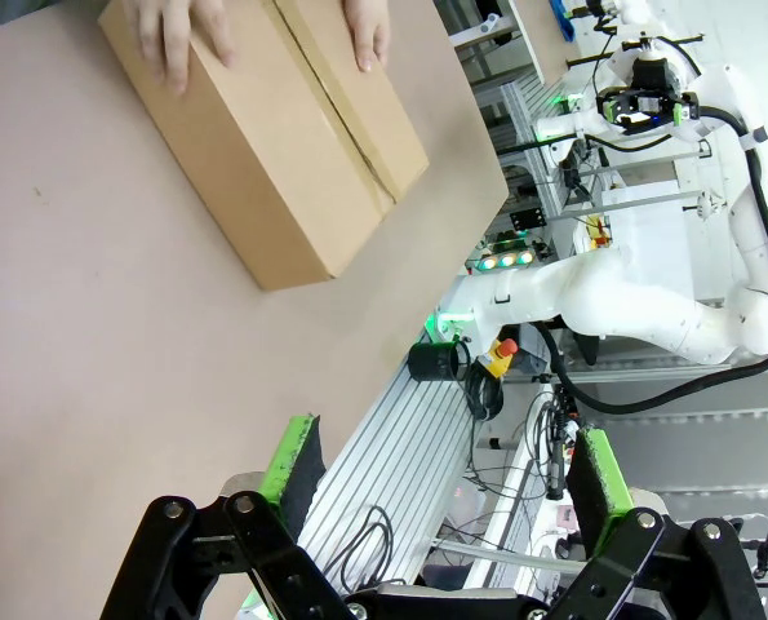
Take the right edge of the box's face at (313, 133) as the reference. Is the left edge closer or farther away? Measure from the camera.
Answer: Closer.
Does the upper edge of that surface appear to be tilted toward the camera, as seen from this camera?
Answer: No.
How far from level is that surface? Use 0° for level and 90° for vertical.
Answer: 1 degree.
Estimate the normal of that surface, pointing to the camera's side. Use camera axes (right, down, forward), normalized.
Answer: [0.76, -0.08, -0.64]
